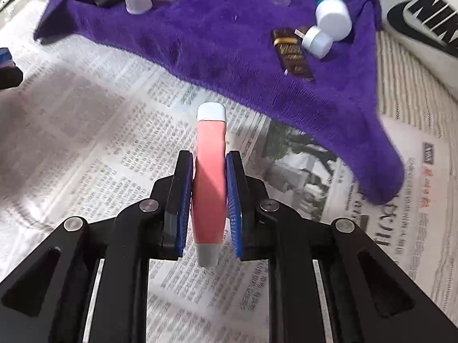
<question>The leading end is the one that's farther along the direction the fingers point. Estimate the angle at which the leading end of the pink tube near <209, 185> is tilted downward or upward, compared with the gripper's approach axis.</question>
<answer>Upward by 42 deg</answer>
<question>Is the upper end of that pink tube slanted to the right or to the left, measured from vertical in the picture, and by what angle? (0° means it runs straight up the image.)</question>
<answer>To the right by 1 deg</answer>
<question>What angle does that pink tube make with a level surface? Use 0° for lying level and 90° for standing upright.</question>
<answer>5 deg</answer>
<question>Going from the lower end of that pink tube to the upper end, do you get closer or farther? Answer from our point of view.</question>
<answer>Farther</answer>
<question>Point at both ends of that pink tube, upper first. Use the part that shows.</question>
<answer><210, 102> and <208, 267></answer>
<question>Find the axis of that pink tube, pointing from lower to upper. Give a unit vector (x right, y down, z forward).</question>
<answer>[-0.02, -0.96, 0.27]</answer>
